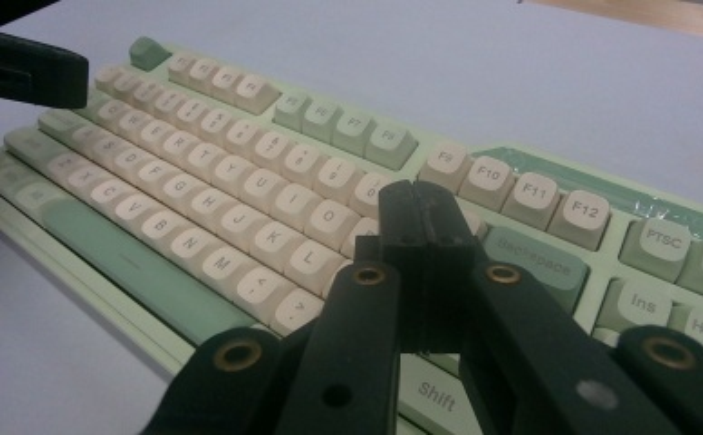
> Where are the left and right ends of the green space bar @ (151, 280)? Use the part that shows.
(49, 206) and (238, 342)
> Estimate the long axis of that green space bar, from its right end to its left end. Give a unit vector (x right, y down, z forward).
[-0.81, -0.39, 0.43]
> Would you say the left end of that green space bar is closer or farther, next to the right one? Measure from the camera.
Farther.
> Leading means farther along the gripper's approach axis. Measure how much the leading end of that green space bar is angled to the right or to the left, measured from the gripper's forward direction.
61° left.
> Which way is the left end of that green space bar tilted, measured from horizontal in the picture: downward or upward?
Up.
